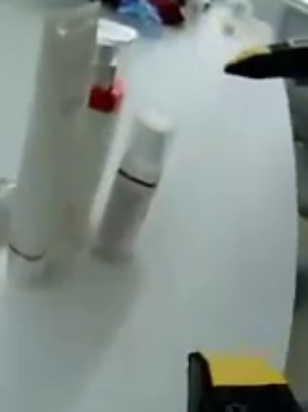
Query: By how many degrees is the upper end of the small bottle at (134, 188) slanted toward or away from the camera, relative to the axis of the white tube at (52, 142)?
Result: 4° away from the camera
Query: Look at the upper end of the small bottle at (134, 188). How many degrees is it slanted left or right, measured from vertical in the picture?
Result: 20° right
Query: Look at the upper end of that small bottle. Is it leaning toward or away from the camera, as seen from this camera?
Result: toward the camera
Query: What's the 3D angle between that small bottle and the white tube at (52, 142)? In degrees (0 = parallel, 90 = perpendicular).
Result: 4°
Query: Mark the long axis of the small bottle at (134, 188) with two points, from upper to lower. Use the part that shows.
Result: (158, 116) and (106, 259)
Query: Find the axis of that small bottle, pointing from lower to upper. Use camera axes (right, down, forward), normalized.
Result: [0.33, -0.77, -0.55]
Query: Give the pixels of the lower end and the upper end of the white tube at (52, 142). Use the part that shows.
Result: (24, 283) and (73, 0)
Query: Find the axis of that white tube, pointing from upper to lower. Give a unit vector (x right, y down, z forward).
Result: [-0.32, 0.72, 0.61]
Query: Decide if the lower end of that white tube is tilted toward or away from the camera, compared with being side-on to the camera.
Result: away from the camera
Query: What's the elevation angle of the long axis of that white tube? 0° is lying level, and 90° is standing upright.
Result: 89°
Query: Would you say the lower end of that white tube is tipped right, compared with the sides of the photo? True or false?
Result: false
